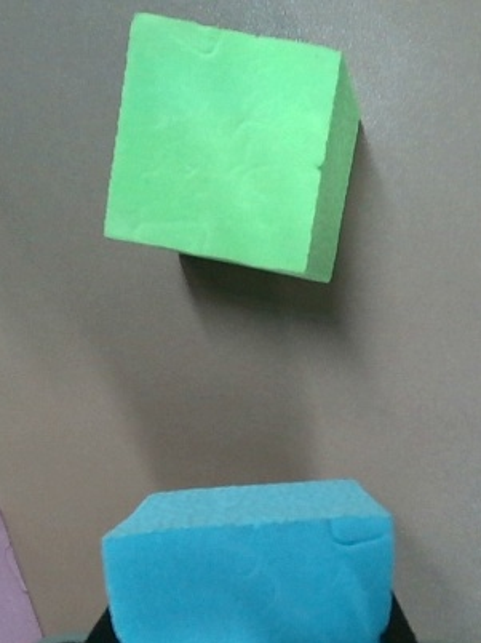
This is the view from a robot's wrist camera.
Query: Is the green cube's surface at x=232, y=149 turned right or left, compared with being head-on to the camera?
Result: Left.
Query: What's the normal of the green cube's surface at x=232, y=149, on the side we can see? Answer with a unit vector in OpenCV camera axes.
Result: (-0.24, 0.03, -0.97)
